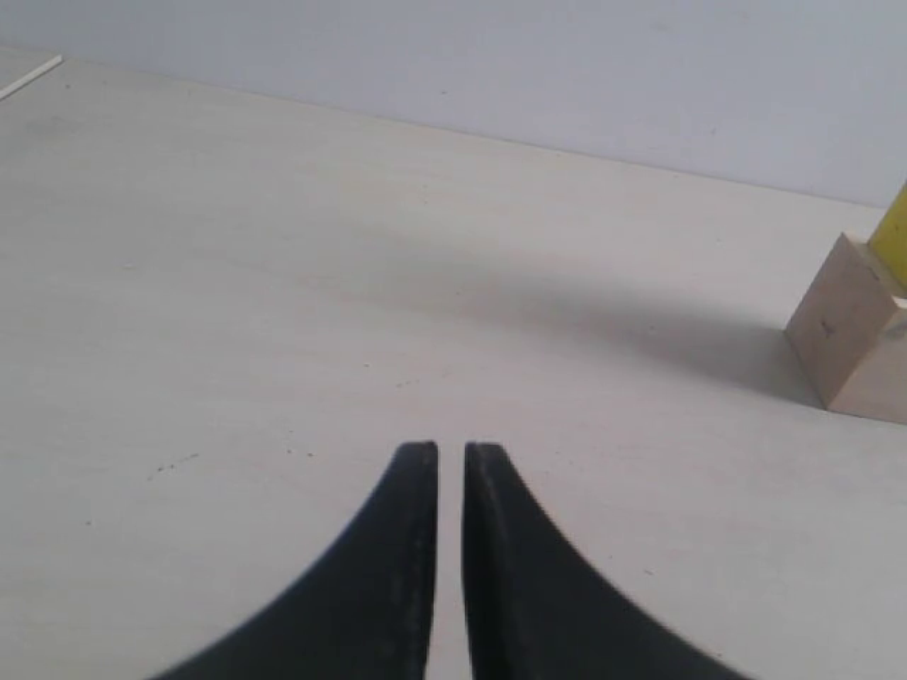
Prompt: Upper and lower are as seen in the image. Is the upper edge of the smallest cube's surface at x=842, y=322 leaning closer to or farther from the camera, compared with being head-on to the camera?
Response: farther

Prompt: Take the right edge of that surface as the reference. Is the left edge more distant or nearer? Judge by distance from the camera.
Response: more distant

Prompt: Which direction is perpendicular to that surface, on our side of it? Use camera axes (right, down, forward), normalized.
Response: (-0.99, -0.13, -0.07)

